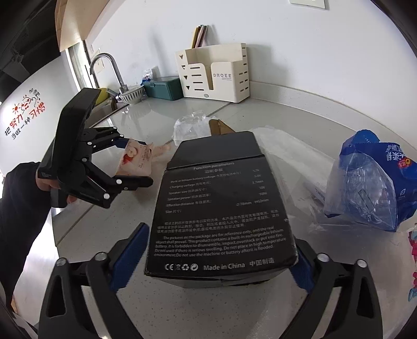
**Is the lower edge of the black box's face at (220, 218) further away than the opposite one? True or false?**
false

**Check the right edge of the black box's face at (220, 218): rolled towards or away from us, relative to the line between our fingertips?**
towards us

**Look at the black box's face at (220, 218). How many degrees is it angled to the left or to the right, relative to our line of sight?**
to the left by 8°

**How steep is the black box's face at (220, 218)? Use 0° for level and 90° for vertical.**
2°

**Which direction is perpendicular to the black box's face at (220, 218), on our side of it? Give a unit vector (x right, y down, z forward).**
(-0.18, -0.71, -0.68)

